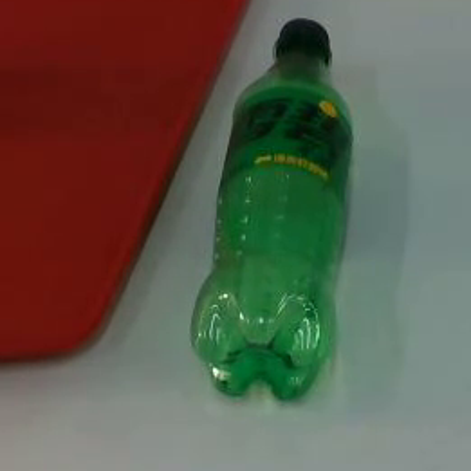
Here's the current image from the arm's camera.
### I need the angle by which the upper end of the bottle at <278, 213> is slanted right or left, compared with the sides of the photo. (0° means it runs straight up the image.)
Right by 9 degrees

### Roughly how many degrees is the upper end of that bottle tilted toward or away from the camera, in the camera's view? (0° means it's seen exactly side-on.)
Away by 41 degrees

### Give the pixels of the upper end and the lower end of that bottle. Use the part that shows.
<308, 20> and <249, 397>

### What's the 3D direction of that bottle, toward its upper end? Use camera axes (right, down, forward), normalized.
(0.15, -0.77, 0.62)

